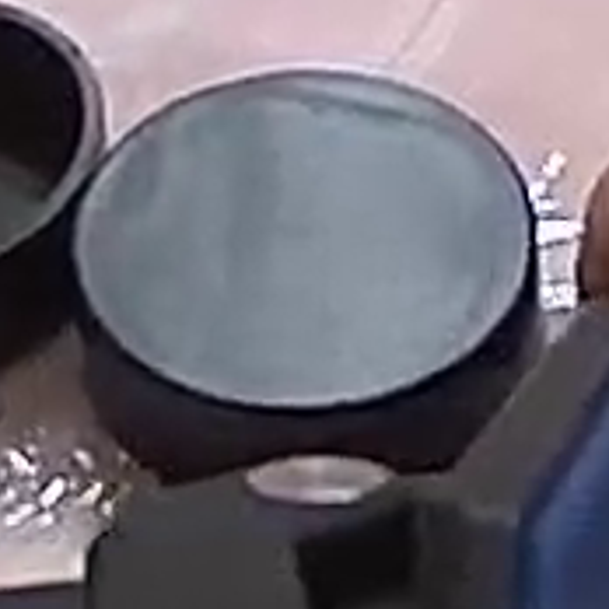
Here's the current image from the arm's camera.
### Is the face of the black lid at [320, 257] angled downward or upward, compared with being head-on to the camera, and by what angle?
Up by 43°

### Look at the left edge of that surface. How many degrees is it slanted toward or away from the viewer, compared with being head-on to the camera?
Away by 5°

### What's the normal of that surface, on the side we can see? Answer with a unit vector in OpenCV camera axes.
[-0.08, -0.67, -0.74]

